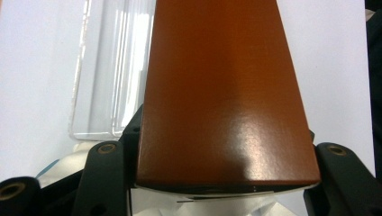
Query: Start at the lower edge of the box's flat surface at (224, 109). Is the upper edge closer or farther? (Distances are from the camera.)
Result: Farther.
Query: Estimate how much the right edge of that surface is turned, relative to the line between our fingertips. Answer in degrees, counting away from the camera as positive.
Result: -1
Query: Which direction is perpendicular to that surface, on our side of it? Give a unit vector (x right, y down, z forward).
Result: x=-0.01, y=-0.35, z=-0.94
